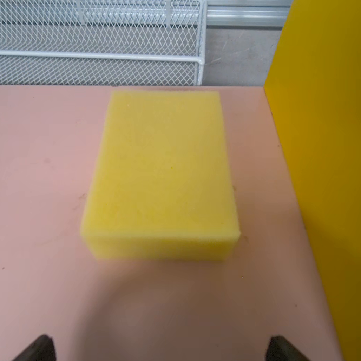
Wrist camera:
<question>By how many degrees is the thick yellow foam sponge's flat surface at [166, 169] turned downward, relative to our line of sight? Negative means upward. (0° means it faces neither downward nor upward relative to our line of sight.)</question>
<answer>-40</answer>
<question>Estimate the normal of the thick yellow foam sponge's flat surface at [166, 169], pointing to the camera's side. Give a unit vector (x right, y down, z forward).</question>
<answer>x=0.04, y=-0.61, z=-0.79</answer>
